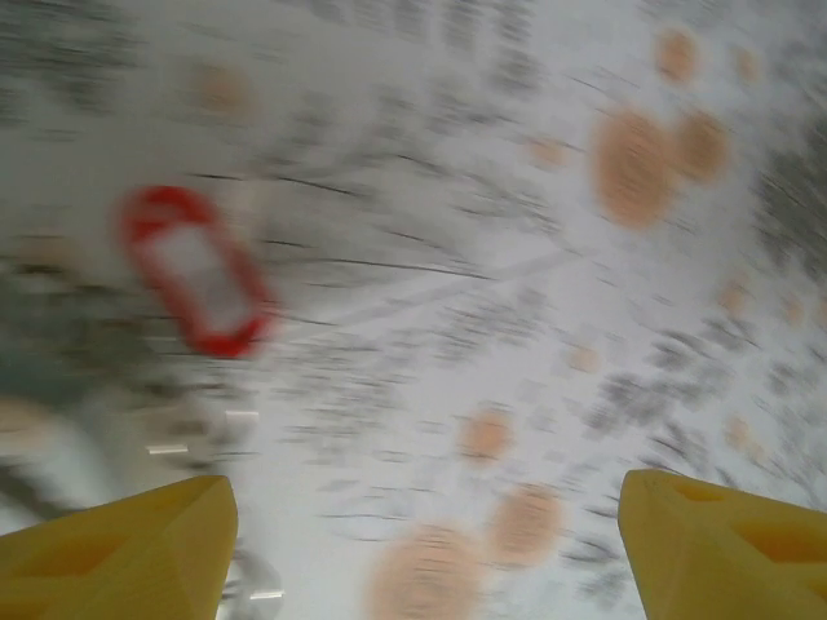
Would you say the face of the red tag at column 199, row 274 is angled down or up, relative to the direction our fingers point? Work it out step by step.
Normal (right, down, forward): (0.41, 0.01, -0.91)
Fingers: (0.01, -0.43, 0.90)
Result: Up.
